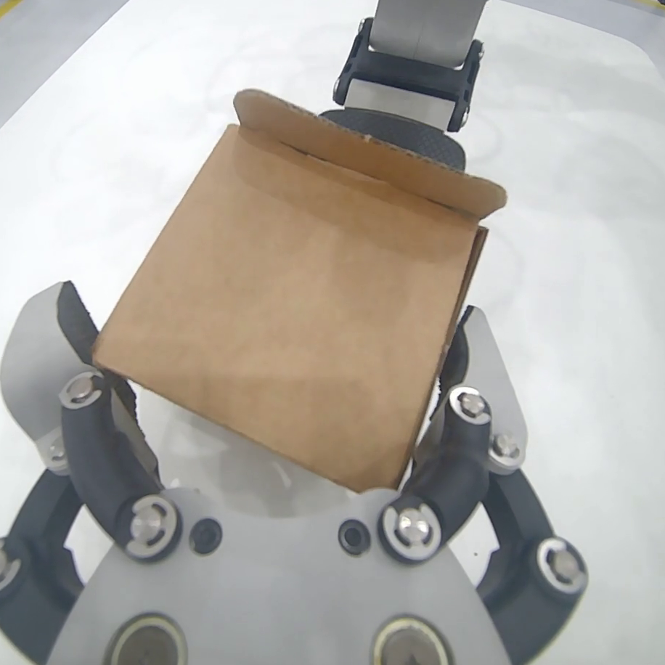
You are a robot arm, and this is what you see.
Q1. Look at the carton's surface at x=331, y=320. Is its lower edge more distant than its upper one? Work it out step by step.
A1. Normal (right, down, forward): [0.23, -0.22, -0.95]
Result: Nope.

